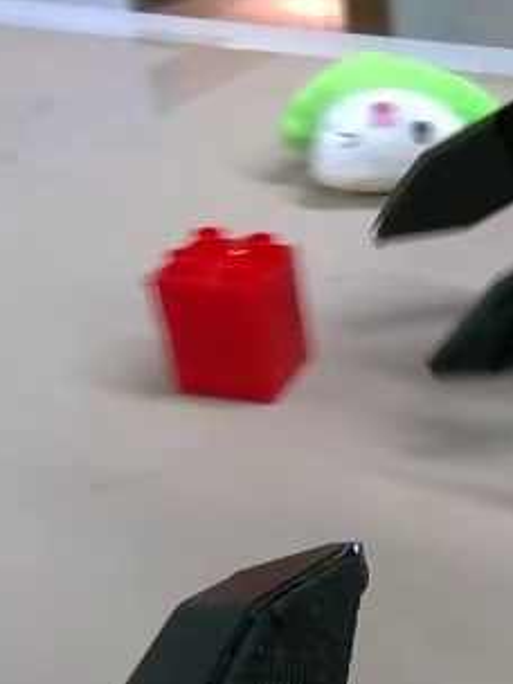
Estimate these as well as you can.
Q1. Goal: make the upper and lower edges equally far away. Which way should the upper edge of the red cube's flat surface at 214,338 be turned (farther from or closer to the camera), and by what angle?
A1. turn it 34 deg farther from the camera

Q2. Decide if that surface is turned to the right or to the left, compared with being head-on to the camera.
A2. left

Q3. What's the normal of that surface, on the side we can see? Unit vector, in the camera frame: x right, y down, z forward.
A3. x=-0.40, y=0.51, z=-0.76

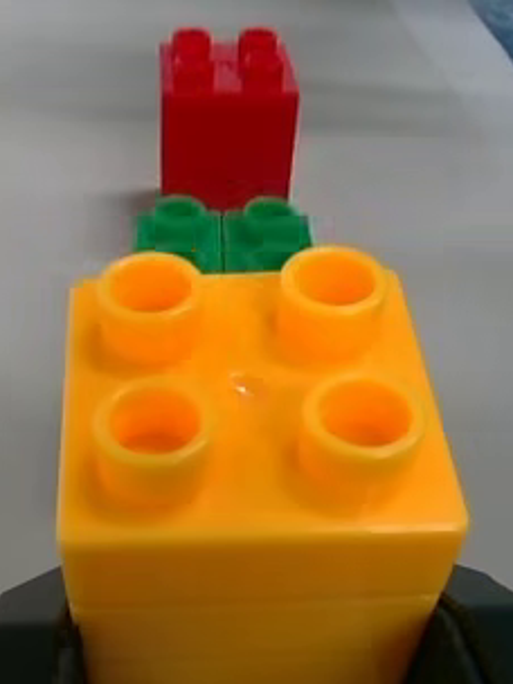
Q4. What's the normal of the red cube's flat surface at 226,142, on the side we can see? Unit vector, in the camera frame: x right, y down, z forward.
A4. x=0.12, y=0.46, z=-0.88

